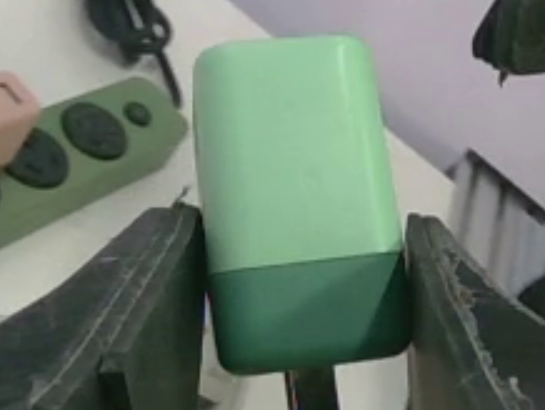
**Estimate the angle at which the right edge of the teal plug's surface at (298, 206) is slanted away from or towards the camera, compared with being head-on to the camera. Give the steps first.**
Normal (right, down, forward): x=0.01, y=-0.19, z=-0.98
Result: 2° away

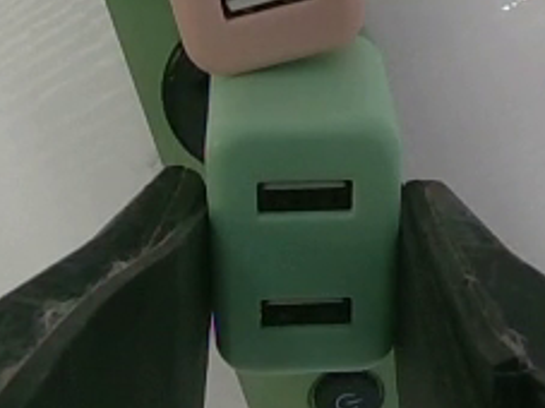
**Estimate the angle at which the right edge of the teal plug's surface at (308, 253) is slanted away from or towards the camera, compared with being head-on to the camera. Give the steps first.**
Normal (right, down, forward): x=0.00, y=0.44, z=-0.90
Result: 2° away

